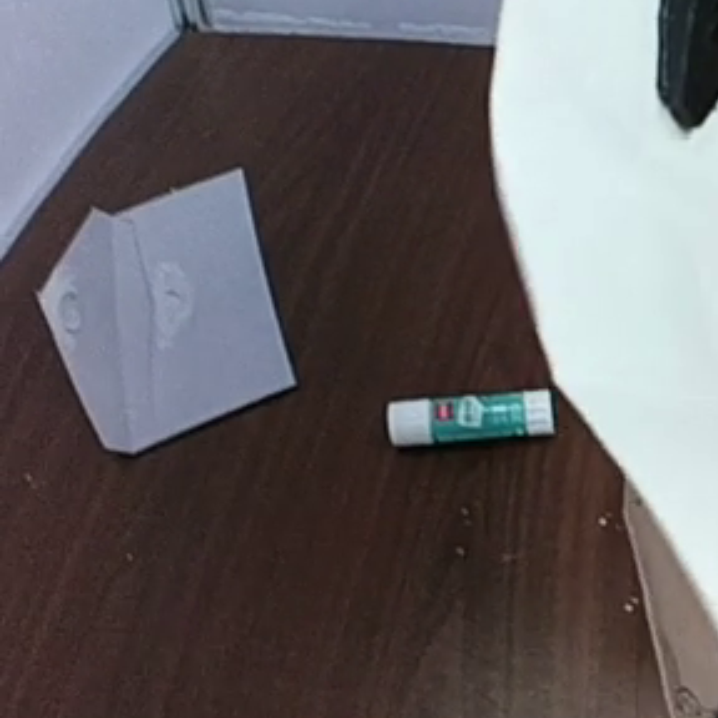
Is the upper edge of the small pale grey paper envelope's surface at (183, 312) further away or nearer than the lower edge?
Further away.
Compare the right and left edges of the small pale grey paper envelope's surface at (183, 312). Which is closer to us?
Right.
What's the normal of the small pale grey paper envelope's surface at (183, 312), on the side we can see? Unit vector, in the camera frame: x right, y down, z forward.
x=-0.22, y=-0.61, z=-0.76
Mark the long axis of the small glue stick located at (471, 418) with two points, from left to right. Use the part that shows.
(388, 425) and (553, 411)
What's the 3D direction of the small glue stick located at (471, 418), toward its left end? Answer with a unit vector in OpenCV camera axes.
x=-0.97, y=0.08, z=0.22
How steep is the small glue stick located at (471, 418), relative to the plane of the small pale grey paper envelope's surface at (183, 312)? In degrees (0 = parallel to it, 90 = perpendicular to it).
0°.
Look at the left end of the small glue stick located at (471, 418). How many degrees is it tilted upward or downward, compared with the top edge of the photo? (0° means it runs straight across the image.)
Down by 5°.
